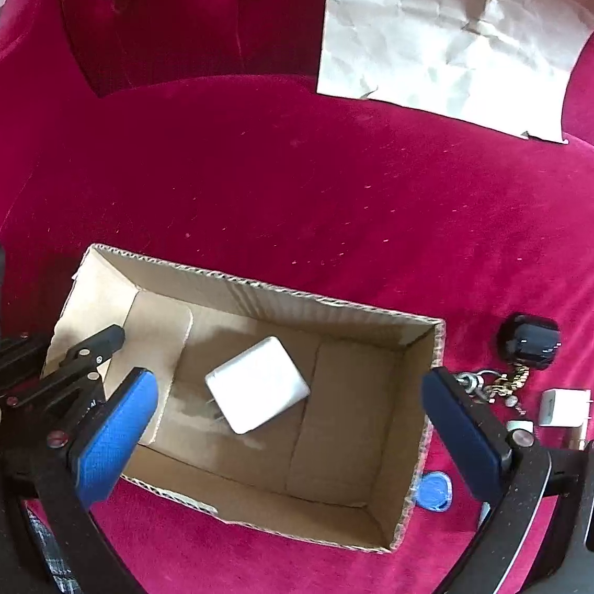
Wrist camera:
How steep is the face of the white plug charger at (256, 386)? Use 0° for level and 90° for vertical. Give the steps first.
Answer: Normal (right, down, forward): x=0.00, y=-0.12, z=-0.99
Up: x=-0.06, y=-0.32, z=-0.94
Result: 12 deg
